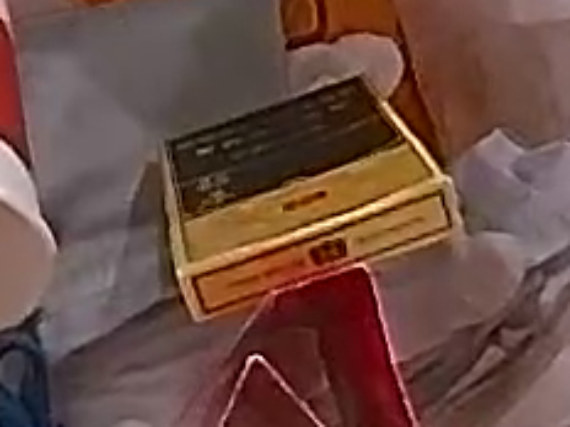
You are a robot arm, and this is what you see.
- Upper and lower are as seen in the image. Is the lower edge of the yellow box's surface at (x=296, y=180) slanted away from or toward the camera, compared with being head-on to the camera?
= toward
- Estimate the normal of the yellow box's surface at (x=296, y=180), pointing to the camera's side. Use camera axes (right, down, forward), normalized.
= [-0.30, -0.89, -0.34]
